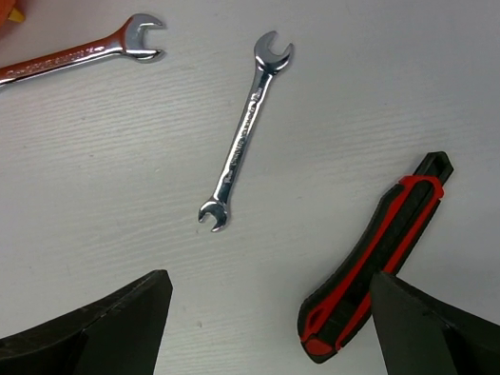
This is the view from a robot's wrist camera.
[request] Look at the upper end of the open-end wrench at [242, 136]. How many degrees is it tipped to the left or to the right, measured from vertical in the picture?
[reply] right by 20 degrees
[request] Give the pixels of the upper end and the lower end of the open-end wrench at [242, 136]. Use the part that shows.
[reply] [279, 33] and [208, 230]
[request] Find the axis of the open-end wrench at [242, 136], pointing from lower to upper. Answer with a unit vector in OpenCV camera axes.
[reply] x=0.35, y=-0.93, z=-0.08
